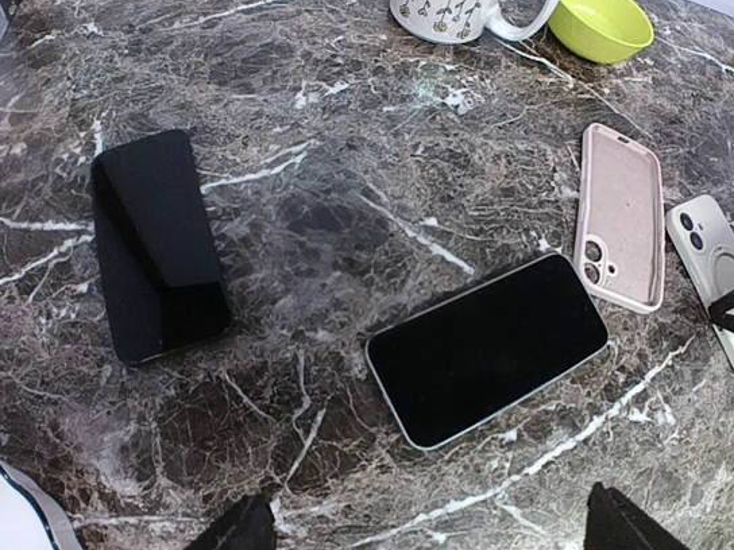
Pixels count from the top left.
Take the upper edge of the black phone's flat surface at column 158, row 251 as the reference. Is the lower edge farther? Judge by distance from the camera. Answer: no
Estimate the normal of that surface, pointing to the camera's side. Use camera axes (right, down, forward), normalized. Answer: [0.13, -0.36, -0.92]
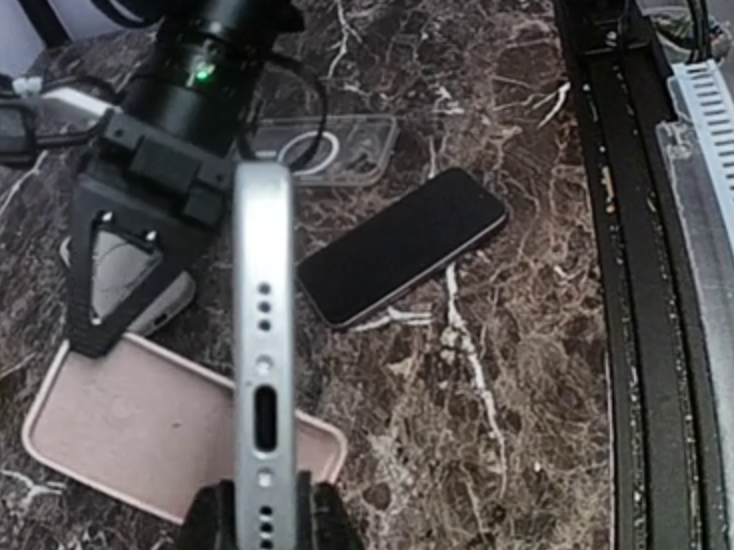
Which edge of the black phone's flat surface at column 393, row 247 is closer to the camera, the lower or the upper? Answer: lower
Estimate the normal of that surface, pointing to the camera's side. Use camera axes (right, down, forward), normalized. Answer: [-0.28, -0.59, -0.76]
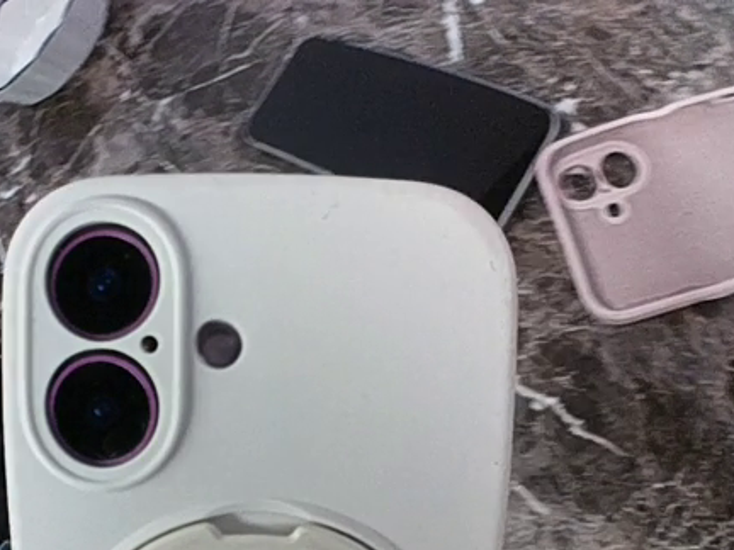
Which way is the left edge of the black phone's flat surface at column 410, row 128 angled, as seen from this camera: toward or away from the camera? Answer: away
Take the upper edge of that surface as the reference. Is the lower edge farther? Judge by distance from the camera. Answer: no
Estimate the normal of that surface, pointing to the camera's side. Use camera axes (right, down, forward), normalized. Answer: [-0.38, -0.28, -0.88]
